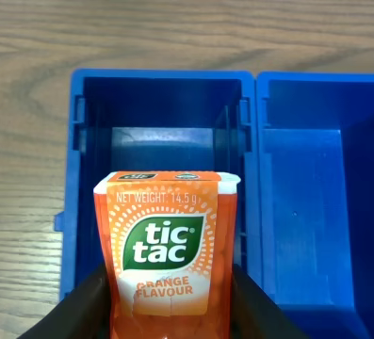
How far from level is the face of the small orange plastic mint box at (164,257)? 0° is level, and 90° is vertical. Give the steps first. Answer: Normal (right, down, forward): (0.04, 0.16, -0.99)
Up: (0.08, -0.17, -0.98)
Result: 19 degrees
